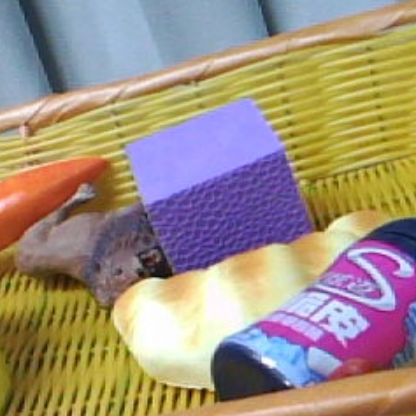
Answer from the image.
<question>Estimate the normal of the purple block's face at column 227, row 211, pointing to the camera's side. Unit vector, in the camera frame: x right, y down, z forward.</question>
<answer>[0.20, 0.44, -0.88]</answer>
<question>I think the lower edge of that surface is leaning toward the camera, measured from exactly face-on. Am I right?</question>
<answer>No</answer>
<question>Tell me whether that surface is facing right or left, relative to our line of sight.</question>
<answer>Right</answer>
